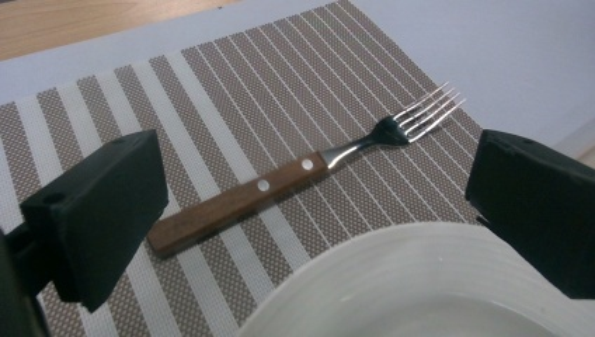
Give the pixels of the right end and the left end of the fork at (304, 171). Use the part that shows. (462, 98) and (149, 242)
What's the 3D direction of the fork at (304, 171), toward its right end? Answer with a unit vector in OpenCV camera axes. (0.83, -0.37, 0.42)
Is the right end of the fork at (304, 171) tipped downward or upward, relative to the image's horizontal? Up.
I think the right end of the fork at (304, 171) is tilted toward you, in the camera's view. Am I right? No.
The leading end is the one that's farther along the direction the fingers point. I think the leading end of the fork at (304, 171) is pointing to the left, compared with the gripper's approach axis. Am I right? No.
